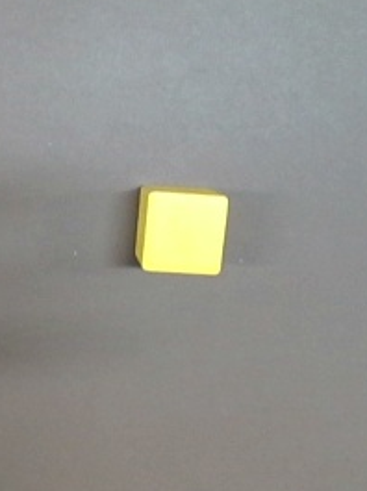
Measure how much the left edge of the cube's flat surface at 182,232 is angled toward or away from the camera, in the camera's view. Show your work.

Normal (right, down, forward): x=0.10, y=0.16, z=-0.98
Result: 6 degrees toward

